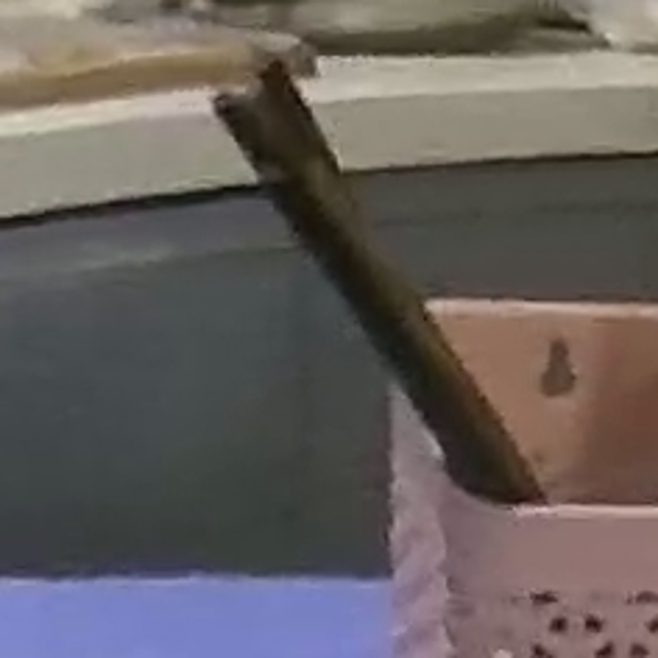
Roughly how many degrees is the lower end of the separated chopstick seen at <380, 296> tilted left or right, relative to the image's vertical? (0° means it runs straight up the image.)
right by 33 degrees

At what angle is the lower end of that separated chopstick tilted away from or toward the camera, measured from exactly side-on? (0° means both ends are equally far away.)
away by 45 degrees

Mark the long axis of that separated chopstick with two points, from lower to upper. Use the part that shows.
<516, 514> and <234, 86>

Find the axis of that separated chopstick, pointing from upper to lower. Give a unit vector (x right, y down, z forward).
(0.41, 0.60, 0.69)

